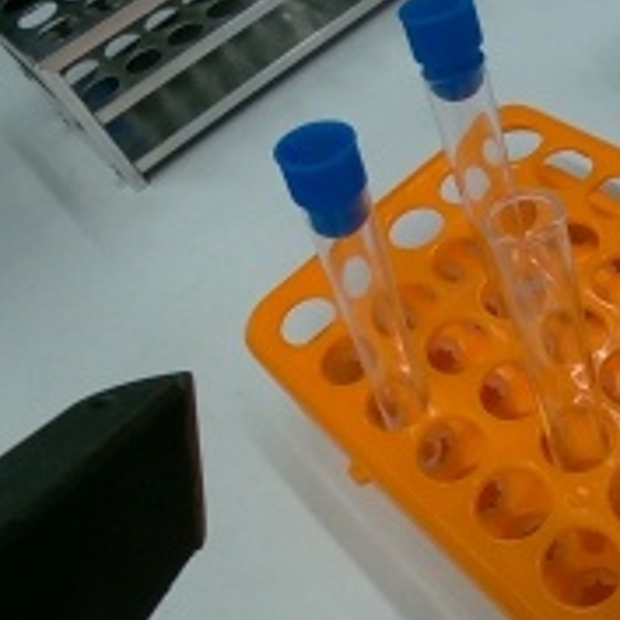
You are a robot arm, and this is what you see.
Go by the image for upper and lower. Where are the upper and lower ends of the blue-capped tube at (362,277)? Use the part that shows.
(310,123) and (411,425)
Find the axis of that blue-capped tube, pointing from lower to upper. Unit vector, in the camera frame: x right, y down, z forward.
x=-0.28, y=-0.68, z=-0.67
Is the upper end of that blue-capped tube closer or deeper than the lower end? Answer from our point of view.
Closer.
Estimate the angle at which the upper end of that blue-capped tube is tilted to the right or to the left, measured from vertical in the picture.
19 degrees left.
